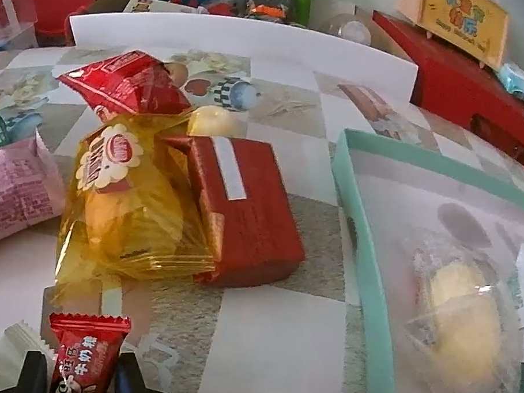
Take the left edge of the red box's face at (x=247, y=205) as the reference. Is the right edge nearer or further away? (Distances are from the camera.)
Further away.
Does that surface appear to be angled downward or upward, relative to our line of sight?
Up.
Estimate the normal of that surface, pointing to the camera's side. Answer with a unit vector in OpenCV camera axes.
[0.36, -0.42, -0.83]
